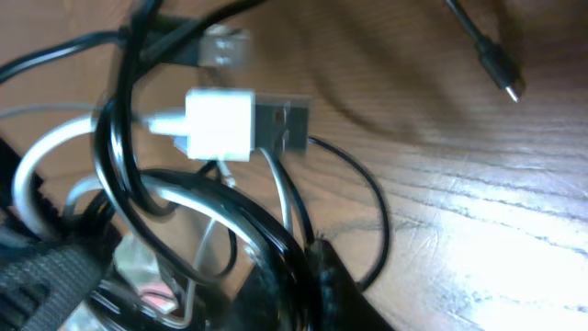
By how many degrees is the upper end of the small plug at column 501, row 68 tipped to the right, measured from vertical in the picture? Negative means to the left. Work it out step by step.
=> Ends: upper column 480, row 39; lower column 523, row 98
Result: -36
